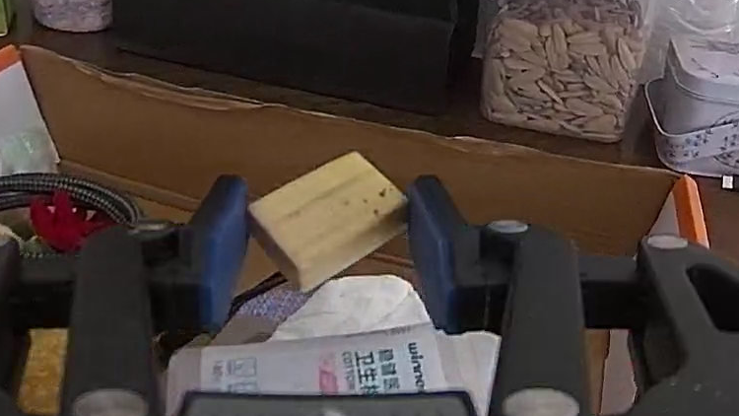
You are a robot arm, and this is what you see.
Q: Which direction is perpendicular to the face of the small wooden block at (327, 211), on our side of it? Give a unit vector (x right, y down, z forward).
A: x=0.12, y=-0.60, z=-0.79
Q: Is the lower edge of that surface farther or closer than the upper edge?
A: closer
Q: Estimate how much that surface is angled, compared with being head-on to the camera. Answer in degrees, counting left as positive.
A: -6
